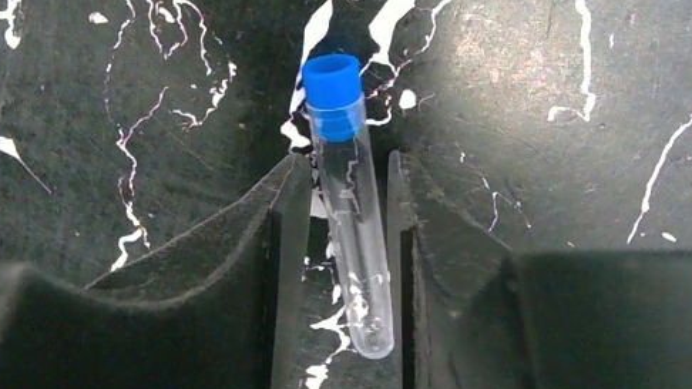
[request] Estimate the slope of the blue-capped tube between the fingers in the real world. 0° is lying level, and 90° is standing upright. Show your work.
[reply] Ends: upper 326,55; lower 378,358
Axis, lower to upper (right, down, forward): x=-0.14, y=-0.79, z=-0.60
Up: x=-0.04, y=0.53, z=-0.84
Result: 5 degrees
